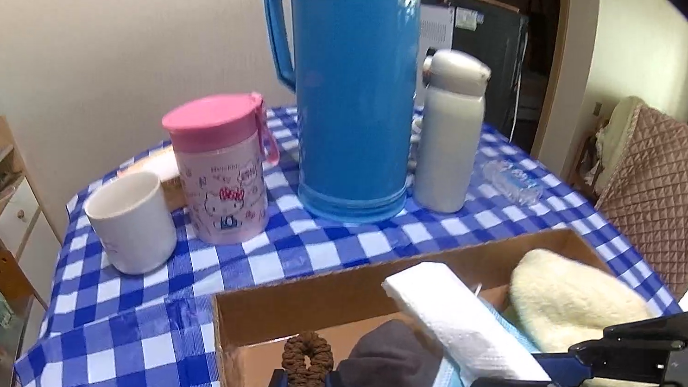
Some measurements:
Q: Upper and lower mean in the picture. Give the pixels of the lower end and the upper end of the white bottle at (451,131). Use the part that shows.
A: (438,212) and (458,50)
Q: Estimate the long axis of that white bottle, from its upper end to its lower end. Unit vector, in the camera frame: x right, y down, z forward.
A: [0.01, 0.86, 0.51]
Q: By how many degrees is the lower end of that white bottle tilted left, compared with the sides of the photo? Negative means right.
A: 7
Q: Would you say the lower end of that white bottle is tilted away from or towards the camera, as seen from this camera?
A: away
